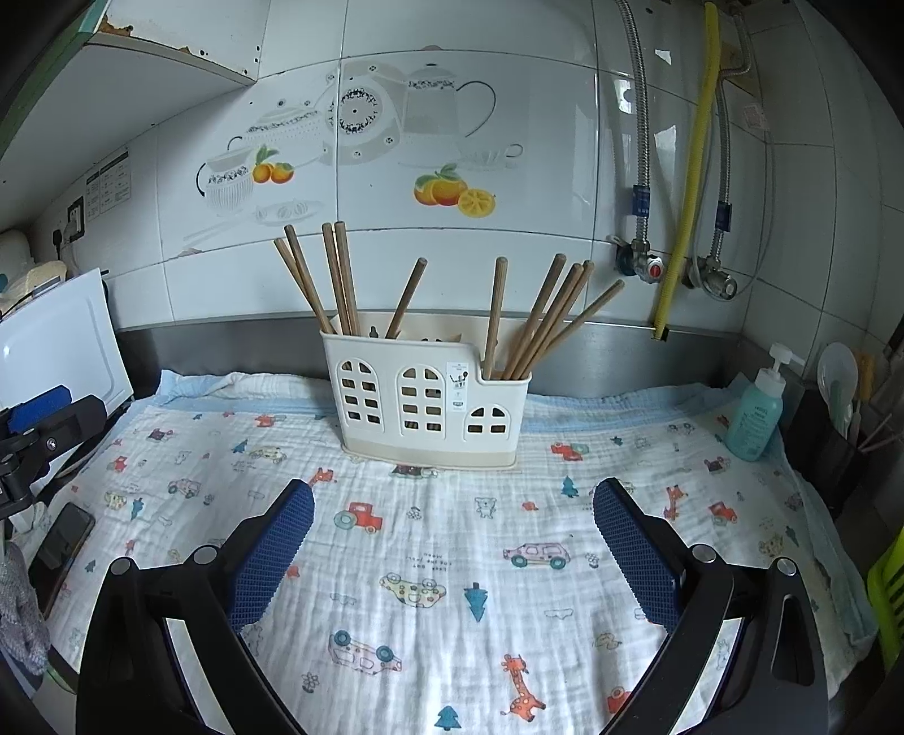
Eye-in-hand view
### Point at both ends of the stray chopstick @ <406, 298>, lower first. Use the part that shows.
<389, 339> and <423, 257>

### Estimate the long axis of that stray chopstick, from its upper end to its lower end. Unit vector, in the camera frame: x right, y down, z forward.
(-0.40, 0.64, 0.66)

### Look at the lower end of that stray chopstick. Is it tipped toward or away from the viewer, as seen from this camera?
away from the viewer

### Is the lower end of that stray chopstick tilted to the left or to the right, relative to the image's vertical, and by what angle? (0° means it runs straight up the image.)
23° to the left

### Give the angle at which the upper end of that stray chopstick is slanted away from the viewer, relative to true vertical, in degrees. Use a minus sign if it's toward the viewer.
-21

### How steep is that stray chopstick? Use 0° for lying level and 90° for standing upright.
61°

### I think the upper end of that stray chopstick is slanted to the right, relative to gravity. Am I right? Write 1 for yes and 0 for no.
1

